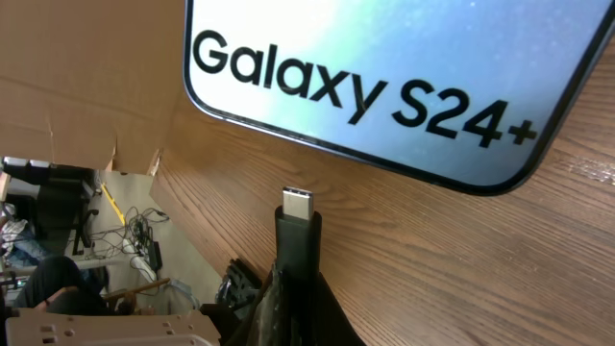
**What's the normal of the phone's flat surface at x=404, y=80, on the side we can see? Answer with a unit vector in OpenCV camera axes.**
x=-0.28, y=0.30, z=-0.91

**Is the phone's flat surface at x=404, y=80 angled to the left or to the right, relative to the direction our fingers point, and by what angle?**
To the left by 16 degrees.

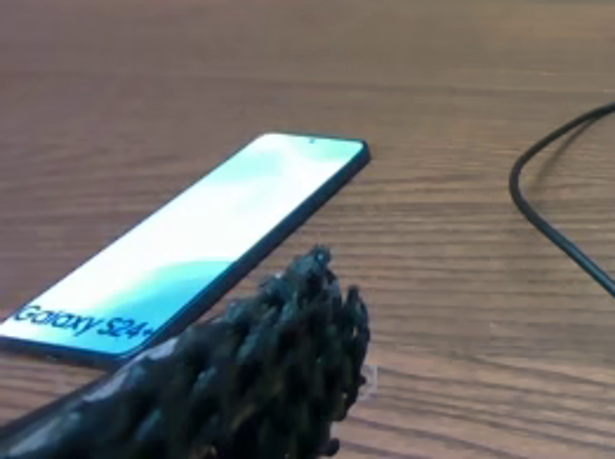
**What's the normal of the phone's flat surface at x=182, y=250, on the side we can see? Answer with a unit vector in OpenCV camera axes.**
x=-0.29, y=-0.78, z=-0.55

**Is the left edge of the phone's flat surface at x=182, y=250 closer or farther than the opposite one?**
Farther.

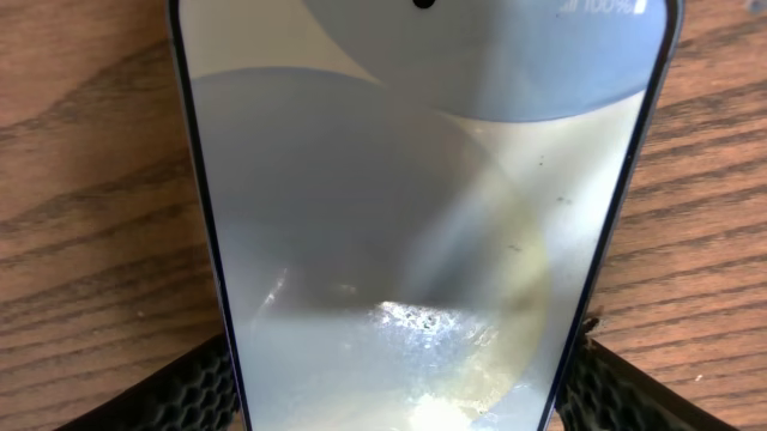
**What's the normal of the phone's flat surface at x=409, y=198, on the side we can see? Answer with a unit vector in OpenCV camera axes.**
x=-0.01, y=0.45, z=-0.89

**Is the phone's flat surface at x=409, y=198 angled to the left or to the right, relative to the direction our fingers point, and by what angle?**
0 degrees.

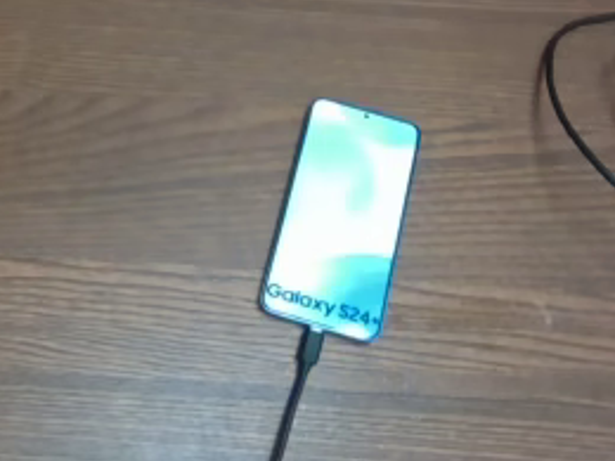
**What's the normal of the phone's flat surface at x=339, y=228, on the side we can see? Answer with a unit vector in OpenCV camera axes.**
x=0.25, y=-0.39, z=-0.89

